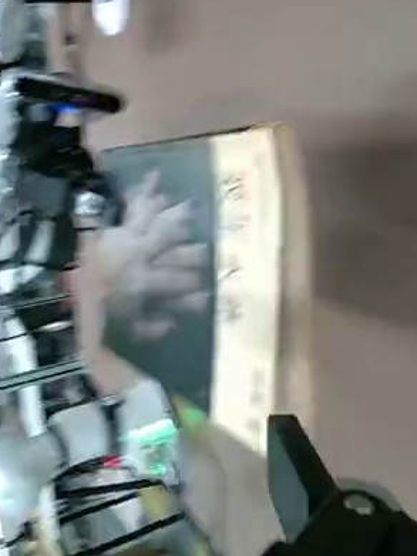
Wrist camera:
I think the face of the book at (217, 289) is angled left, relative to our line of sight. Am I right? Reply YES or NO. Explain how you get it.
Normal (right, down, forward): (-0.84, 0.09, -0.53)
Result: YES
